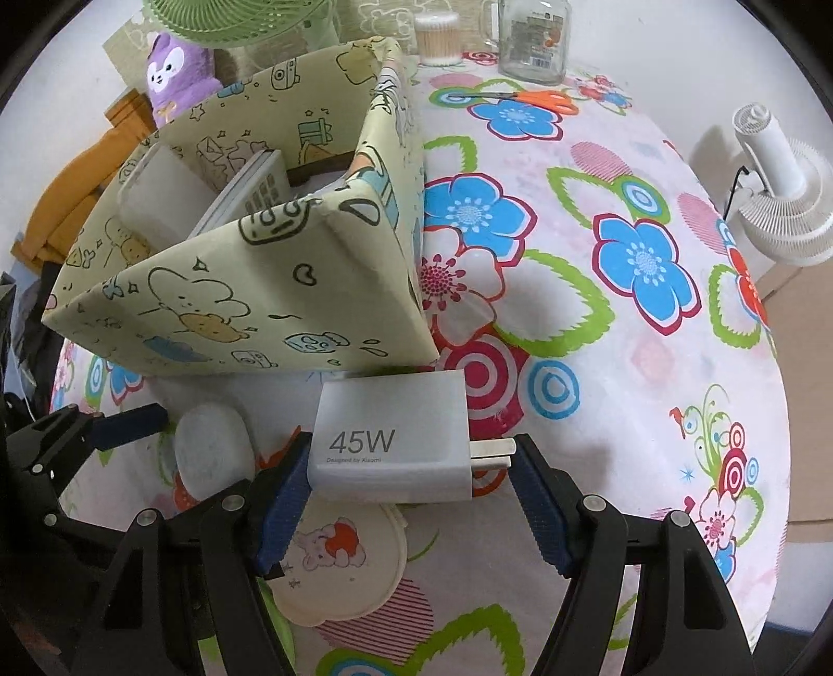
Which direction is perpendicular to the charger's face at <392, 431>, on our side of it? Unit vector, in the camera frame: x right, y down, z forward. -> [-0.13, -0.70, -0.71]
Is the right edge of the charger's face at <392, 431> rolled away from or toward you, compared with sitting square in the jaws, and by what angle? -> 8° toward.
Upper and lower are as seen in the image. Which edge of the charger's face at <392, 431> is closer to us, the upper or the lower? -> Lower.
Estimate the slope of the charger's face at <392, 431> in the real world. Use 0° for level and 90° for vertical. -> 22°.
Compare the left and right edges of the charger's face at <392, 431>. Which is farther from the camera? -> Left.
